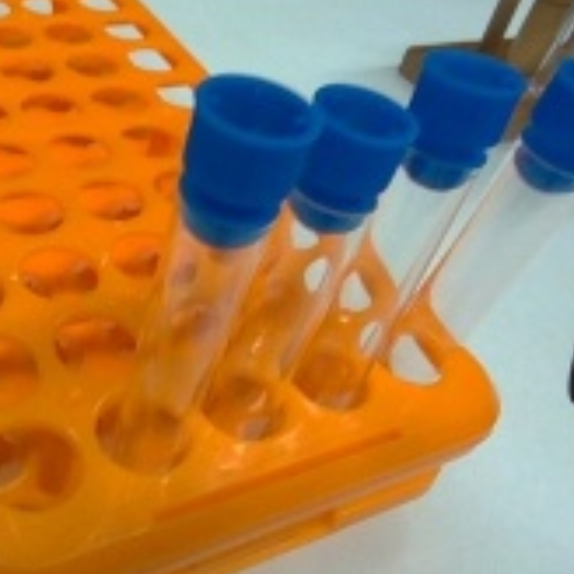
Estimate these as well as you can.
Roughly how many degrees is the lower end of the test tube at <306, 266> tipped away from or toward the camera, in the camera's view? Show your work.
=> Ends: lower <227, 433>; upper <386, 95>
Axis, upper to lower (right, down, forward): (-0.29, 0.64, 0.71)
Result: 46 degrees away from the camera
